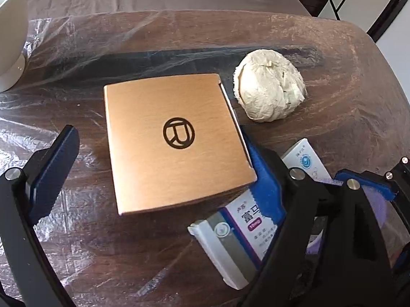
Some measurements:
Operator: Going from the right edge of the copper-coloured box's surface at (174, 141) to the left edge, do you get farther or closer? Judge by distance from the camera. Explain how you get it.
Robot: Normal (right, down, forward): x=0.26, y=-0.28, z=-0.92
Result: closer
